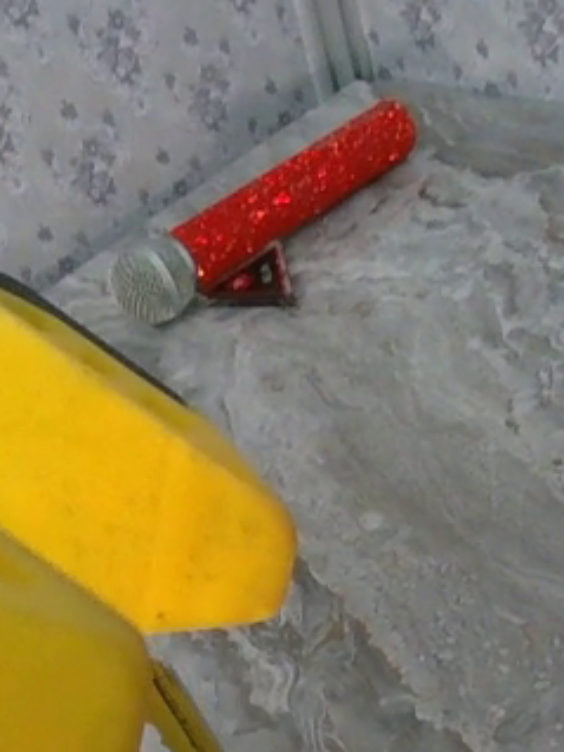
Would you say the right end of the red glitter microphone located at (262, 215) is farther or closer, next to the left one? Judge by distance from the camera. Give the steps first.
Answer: Ends: right (413, 119); left (120, 305)
Axis, left to right (right, down, forward): x=0.76, y=-0.53, z=0.38
Result: Farther
